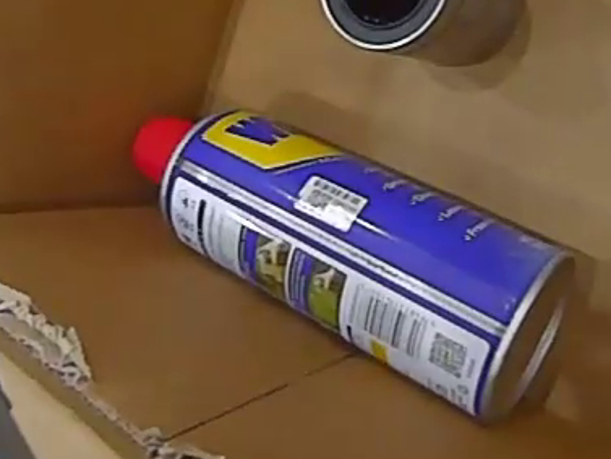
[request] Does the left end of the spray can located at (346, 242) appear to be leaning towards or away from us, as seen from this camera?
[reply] away
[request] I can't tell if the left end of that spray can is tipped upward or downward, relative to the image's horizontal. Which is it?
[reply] up
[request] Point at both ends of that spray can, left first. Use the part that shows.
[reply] (139, 131) and (557, 355)
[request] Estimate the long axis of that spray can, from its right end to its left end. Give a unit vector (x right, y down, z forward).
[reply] [-0.77, -0.42, 0.49]
